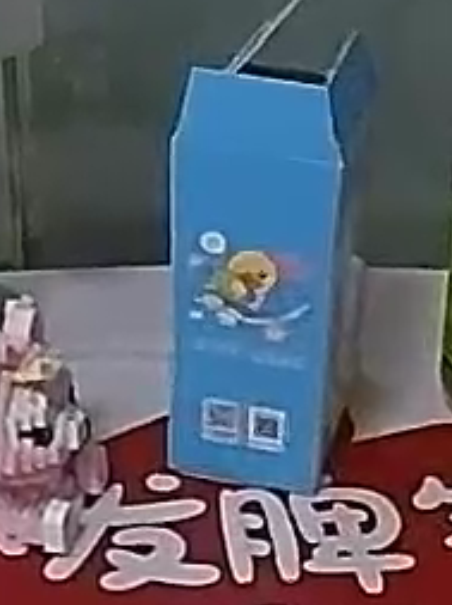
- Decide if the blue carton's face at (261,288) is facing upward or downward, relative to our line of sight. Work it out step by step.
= Normal (right, down, forward): [-0.24, 0.40, -0.88]
Result: Down.
